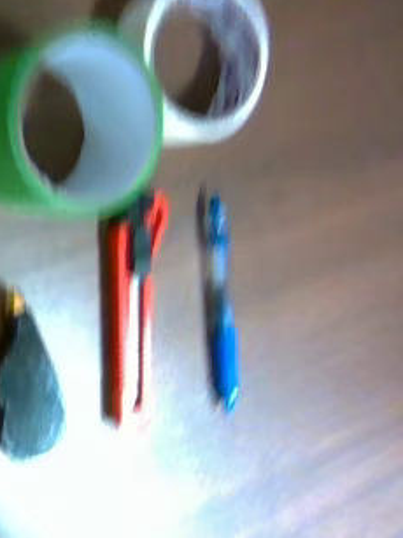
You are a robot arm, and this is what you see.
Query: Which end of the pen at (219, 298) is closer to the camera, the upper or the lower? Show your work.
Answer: Ends: upper (211, 189); lower (227, 411)
Axis, lower to upper (right, down, forward): [-0.06, -0.98, -0.19]
Result: upper
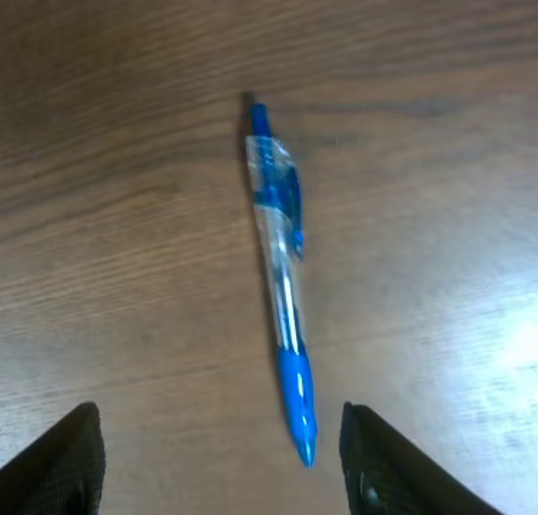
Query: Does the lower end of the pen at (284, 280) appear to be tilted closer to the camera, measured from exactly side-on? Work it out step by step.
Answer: Ends: lower (306, 467); upper (262, 102)
Axis, upper to lower (right, down, forward): [0.12, 0.96, 0.23]
Result: no
